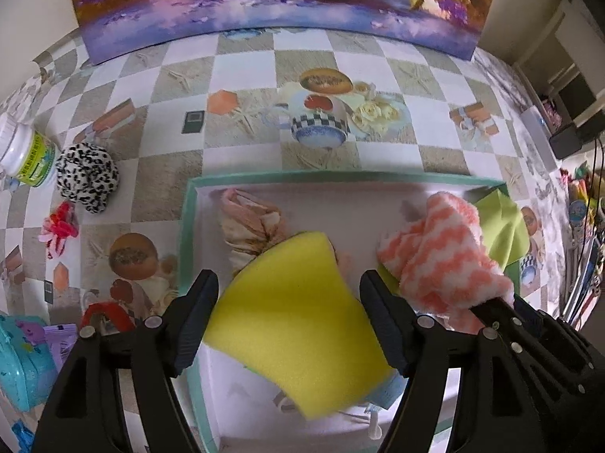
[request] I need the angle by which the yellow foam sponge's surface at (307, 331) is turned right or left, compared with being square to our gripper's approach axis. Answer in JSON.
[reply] {"direction": "right", "degrees": 2}
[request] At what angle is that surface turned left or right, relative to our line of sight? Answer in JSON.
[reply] {"direction": "right", "degrees": 7}
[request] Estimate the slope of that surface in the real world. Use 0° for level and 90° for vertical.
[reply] 11 degrees.
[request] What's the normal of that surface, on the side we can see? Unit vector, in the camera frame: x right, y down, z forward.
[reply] [0.10, -0.36, -0.93]
